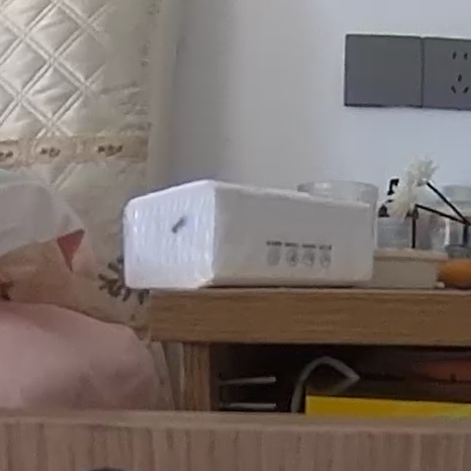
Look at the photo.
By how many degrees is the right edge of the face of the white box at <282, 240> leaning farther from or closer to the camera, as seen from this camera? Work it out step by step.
Normal (right, down, forward): [0.66, -0.07, -0.75]
Result: 45° farther

